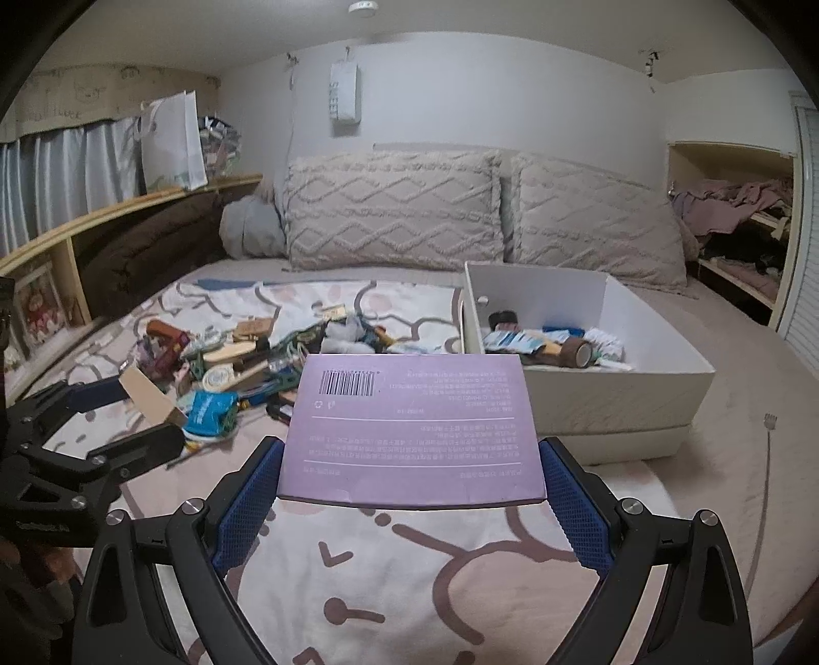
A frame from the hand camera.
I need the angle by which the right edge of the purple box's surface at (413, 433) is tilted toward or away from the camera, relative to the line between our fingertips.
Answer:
2° toward
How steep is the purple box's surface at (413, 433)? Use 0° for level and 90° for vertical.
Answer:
23°
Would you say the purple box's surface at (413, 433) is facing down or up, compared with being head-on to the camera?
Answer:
Up
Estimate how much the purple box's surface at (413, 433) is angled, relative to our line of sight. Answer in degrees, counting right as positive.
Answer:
-1
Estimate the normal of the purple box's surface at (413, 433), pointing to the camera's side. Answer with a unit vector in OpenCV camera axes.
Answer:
(-0.03, -0.67, -0.75)
